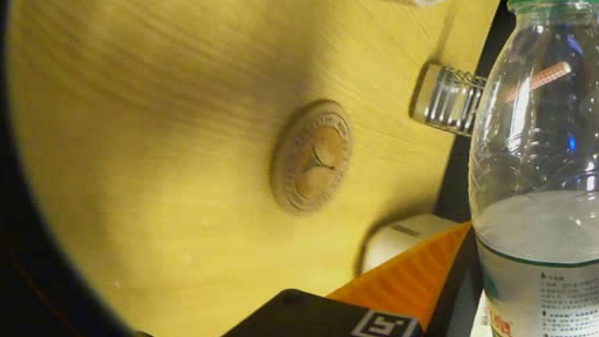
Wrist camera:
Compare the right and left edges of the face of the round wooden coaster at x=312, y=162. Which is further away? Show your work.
Normal (right, down, forward): [0.76, 0.26, -0.60]
Result: the right edge
